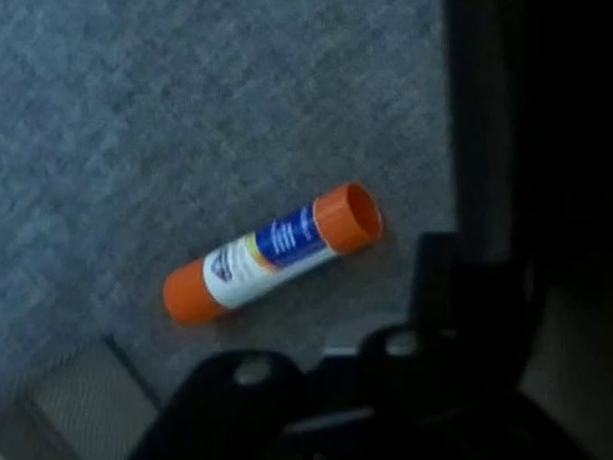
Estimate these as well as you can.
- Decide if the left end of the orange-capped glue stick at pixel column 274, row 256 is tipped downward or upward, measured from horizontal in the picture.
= Downward.
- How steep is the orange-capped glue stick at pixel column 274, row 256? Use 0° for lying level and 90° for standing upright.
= 13 degrees.
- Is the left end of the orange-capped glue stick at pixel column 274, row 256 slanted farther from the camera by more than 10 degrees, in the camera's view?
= Yes.
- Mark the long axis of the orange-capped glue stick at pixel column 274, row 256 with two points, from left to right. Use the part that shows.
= column 168, row 312 and column 375, row 203
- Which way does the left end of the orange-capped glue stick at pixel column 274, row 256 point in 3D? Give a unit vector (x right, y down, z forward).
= (-0.75, 0.40, 0.52)
